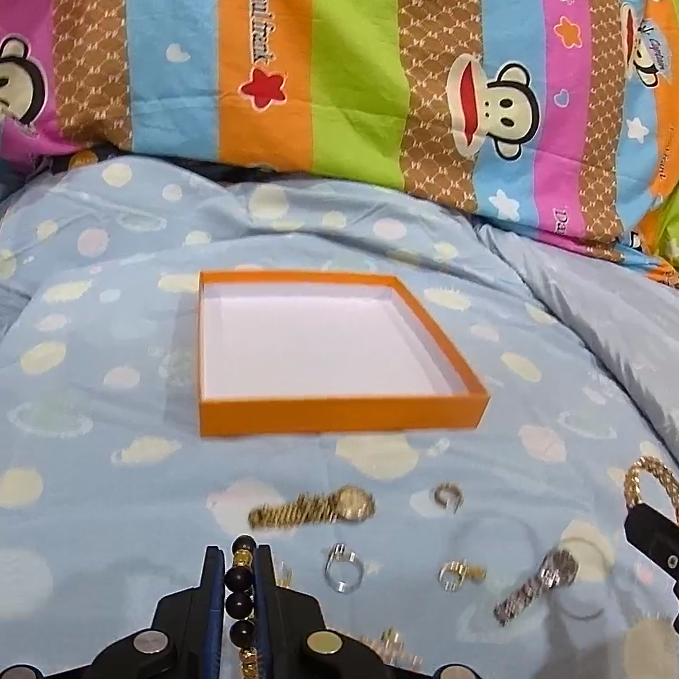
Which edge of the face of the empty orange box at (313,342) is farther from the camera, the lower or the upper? Upper.
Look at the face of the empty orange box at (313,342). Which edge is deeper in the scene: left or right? Right.
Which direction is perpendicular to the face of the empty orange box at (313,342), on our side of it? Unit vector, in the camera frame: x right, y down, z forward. (0.15, -0.84, -0.52)
